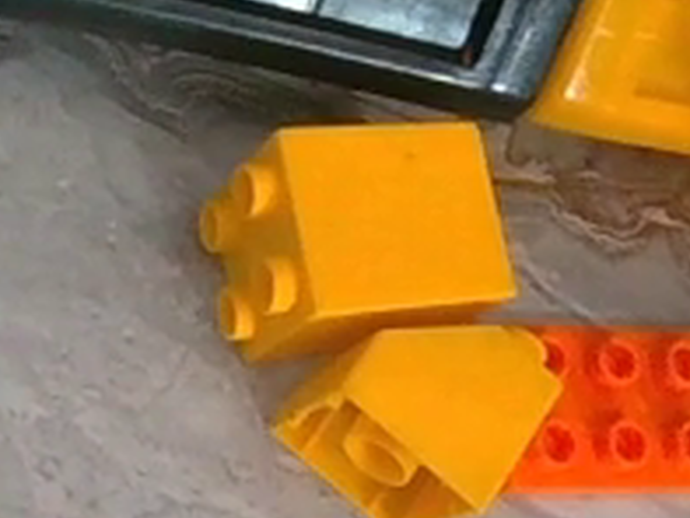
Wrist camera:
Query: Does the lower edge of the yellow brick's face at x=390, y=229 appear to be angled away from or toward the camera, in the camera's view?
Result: toward the camera
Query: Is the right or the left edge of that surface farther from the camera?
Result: the right edge
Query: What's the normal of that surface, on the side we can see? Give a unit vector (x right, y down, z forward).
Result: (0.43, -0.33, -0.84)
